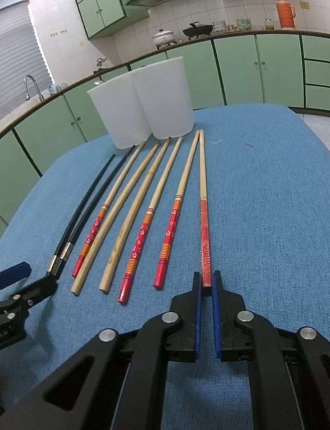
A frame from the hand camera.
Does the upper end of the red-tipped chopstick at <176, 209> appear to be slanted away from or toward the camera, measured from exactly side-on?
Away from the camera.
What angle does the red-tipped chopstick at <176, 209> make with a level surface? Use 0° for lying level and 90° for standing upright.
0 deg.
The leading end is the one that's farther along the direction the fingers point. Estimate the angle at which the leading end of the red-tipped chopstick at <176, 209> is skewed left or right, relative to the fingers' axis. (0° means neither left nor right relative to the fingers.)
6 deg right.
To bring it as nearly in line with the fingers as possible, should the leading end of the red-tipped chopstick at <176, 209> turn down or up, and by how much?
Turn it 36 deg down.
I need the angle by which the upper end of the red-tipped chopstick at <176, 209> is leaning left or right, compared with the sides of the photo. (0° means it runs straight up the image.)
15 deg right.
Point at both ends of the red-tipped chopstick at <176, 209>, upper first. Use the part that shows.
<198, 130> and <157, 288>
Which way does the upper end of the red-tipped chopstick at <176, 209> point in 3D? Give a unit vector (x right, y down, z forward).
x=0.22, y=-0.73, z=0.64
